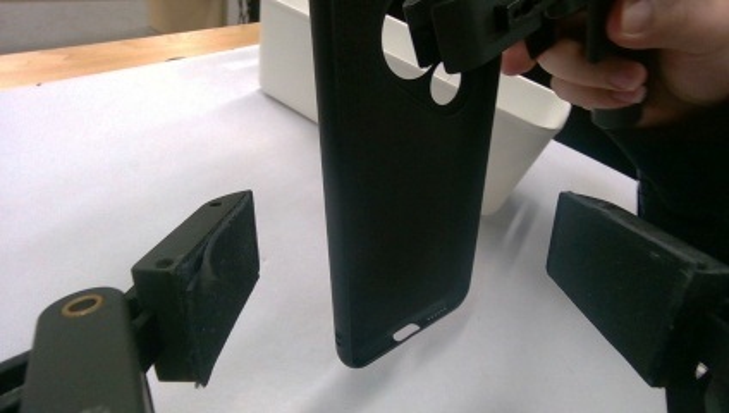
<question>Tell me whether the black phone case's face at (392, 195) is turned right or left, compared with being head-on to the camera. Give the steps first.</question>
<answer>Normal (right, down, forward): x=0.58, y=0.34, z=-0.74
Result: Right</answer>
